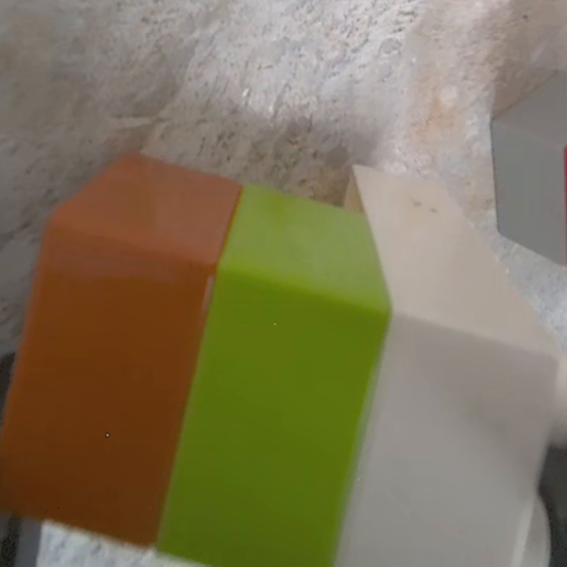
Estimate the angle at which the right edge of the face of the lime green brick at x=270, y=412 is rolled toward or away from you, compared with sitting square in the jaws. 2° away
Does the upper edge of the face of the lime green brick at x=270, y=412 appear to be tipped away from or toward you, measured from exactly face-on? toward
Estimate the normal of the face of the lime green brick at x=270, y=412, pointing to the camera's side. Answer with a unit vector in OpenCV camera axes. (0.03, 0.34, -0.94)
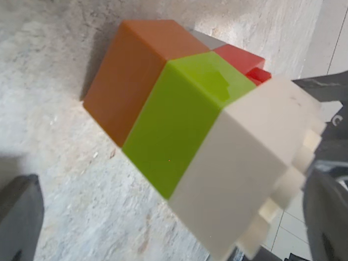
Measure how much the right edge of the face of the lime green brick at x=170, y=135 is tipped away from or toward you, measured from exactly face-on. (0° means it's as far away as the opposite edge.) 32° toward
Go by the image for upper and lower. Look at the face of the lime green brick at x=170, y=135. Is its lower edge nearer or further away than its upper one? further away
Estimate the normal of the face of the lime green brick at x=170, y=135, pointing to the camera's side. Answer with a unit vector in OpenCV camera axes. (-0.50, 0.23, -0.84)
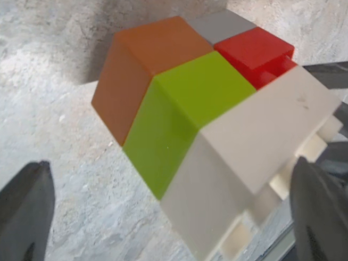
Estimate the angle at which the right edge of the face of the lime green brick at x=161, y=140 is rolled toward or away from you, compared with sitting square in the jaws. 42° toward
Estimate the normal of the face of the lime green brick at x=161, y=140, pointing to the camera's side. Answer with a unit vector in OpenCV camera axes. (-0.67, 0.28, -0.68)
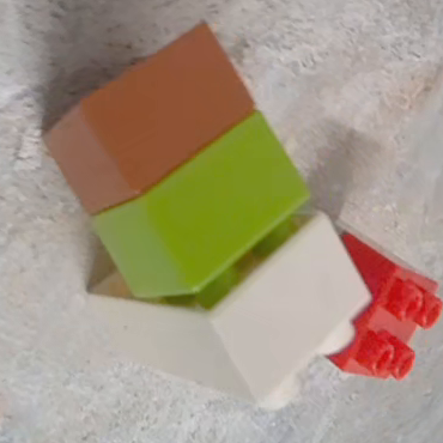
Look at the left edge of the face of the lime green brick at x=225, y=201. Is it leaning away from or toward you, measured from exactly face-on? toward
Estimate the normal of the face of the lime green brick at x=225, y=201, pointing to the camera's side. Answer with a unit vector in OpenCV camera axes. (0.37, 0.00, -0.93)
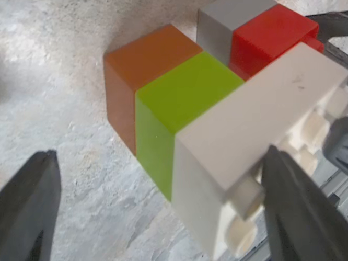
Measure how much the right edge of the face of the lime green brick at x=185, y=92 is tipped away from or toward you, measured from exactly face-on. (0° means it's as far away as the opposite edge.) 5° away
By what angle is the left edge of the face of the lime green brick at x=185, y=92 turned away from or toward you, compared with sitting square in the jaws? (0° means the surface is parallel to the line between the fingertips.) 2° toward
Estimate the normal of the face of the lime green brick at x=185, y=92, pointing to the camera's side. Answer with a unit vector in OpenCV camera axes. (0.04, -0.58, -0.82)
